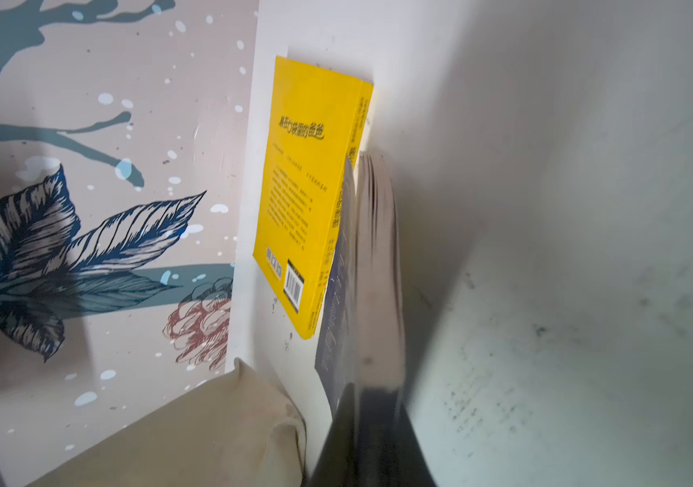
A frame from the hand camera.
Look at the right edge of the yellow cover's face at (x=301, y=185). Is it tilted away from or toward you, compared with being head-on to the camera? toward me
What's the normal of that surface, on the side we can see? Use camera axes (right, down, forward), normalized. [-0.80, 0.08, -0.59]
